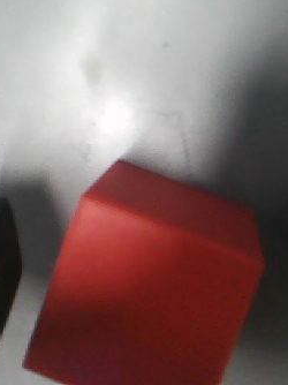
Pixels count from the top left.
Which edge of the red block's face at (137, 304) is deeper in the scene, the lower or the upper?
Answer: lower
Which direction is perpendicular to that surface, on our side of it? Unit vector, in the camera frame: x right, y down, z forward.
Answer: x=-0.15, y=0.22, z=-0.96
